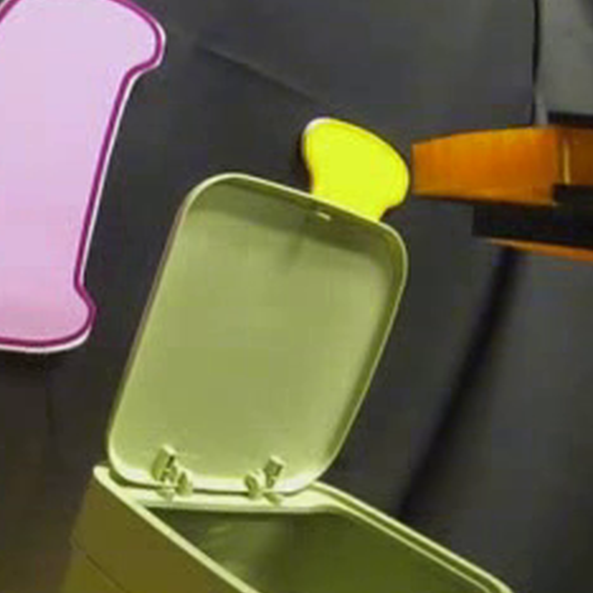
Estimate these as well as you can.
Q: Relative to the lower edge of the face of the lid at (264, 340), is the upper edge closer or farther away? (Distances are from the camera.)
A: closer
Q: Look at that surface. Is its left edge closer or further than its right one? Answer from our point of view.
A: closer
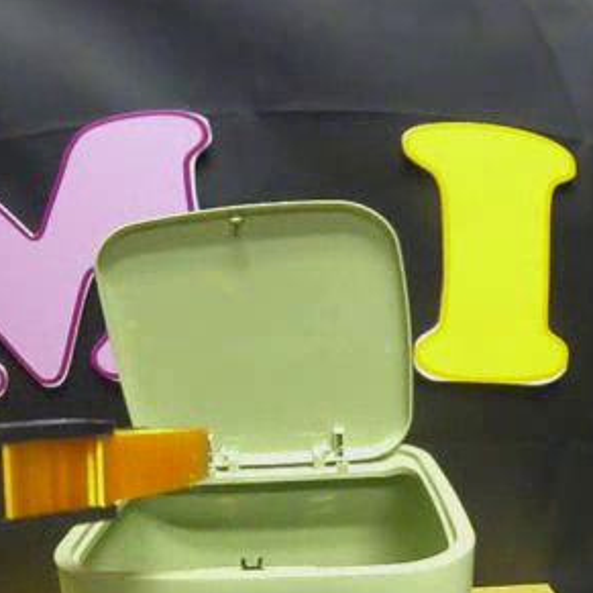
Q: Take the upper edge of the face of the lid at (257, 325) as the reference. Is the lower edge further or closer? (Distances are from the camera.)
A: further
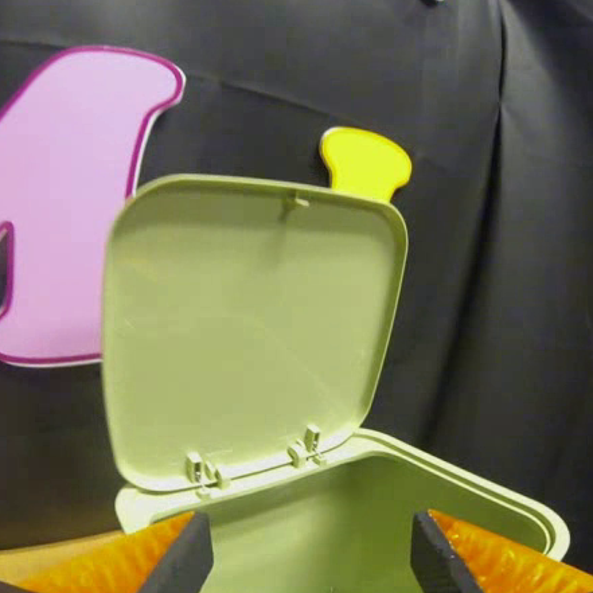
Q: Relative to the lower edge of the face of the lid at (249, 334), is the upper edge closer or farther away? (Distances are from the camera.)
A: closer
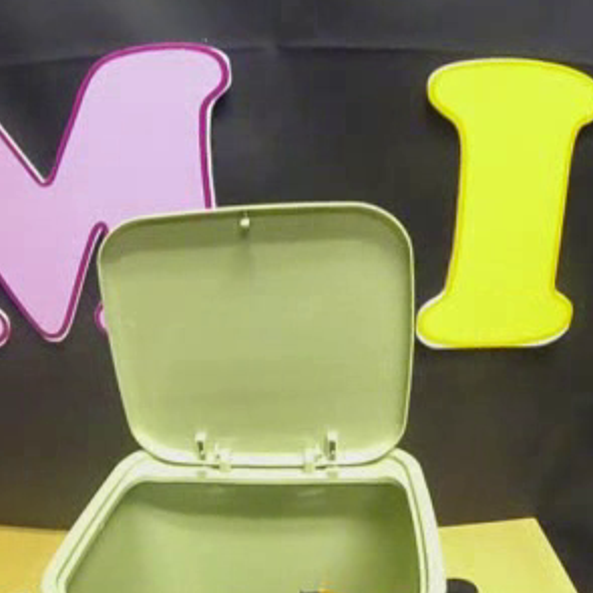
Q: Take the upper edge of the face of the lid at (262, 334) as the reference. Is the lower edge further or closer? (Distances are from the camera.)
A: further
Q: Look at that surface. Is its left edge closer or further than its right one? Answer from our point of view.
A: further
